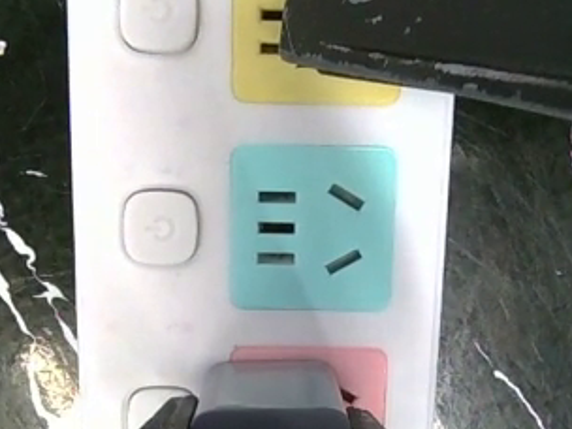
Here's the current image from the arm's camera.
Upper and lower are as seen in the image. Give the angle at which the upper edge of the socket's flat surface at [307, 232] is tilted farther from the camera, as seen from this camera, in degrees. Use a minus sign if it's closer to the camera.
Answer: -4
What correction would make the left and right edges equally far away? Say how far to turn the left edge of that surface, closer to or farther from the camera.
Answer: Turn it farther from the camera by 3°.
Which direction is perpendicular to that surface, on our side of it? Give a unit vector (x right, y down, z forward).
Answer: x=0.03, y=0.04, z=-1.00
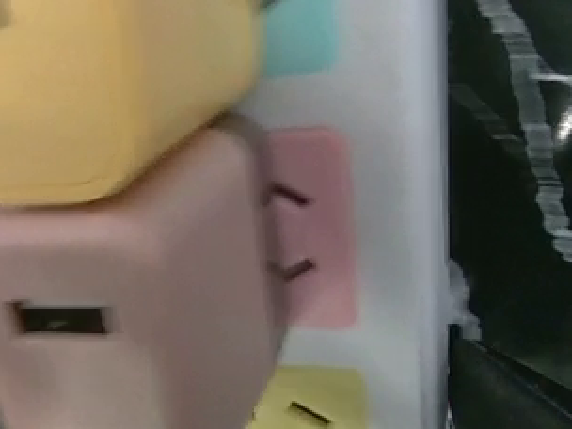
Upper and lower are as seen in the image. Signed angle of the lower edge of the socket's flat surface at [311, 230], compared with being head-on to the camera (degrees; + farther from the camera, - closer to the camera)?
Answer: 23
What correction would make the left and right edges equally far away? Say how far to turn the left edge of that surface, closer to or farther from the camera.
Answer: Turn it closer to the camera by 5°.
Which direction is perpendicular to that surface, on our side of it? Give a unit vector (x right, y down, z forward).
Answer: x=-0.11, y=0.37, z=-0.92
